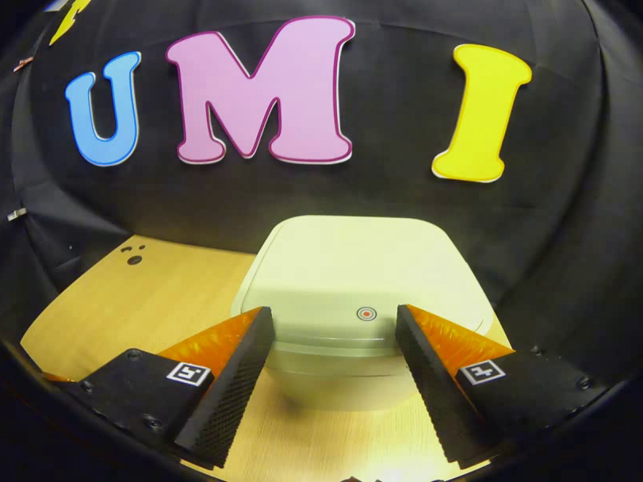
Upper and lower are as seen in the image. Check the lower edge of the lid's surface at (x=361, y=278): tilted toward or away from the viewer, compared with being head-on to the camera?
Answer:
Toward
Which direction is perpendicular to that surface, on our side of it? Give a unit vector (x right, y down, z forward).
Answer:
(-0.03, -0.83, -0.56)
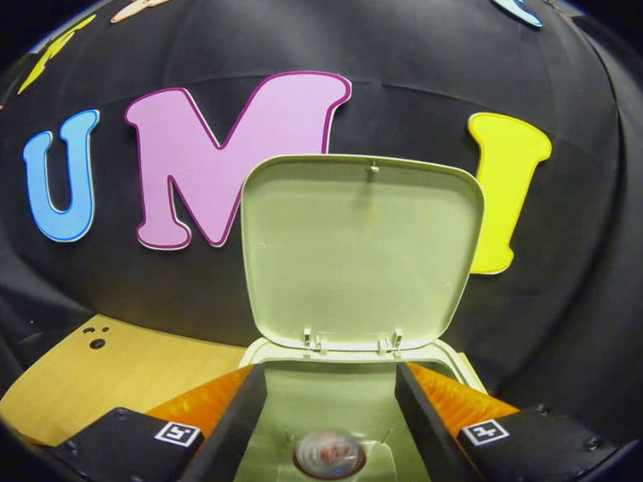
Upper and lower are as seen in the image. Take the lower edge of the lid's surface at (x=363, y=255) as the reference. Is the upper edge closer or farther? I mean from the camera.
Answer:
Closer
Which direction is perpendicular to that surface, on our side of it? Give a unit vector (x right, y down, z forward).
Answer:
(-0.01, 0.30, -0.96)
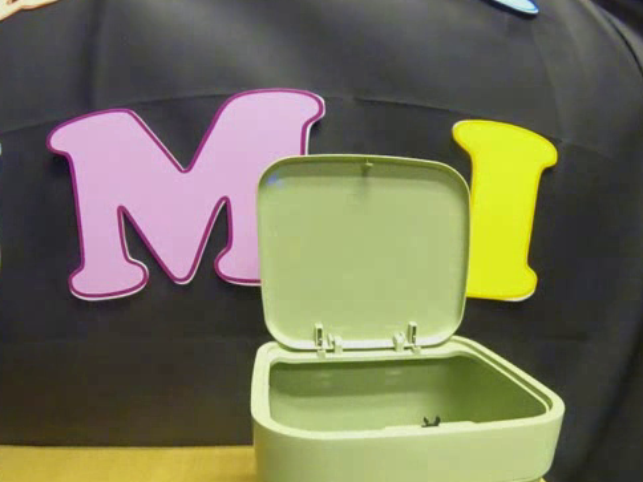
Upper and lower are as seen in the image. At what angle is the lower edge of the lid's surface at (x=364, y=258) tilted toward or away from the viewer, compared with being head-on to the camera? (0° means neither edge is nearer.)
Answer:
Away by 4 degrees
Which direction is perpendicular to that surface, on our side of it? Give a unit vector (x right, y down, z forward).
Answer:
(0.14, 0.03, -0.99)
